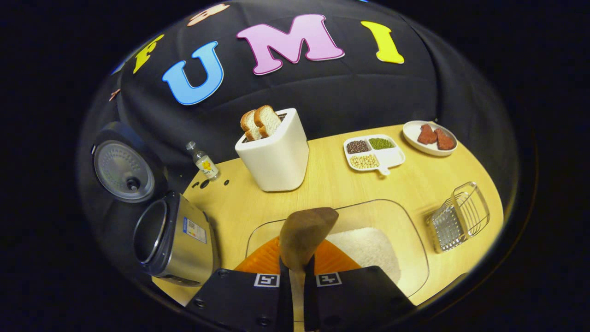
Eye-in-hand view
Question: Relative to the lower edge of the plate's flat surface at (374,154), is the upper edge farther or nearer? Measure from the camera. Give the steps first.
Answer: Normal (right, down, forward): x=-0.32, y=-0.73, z=-0.60
Result: farther

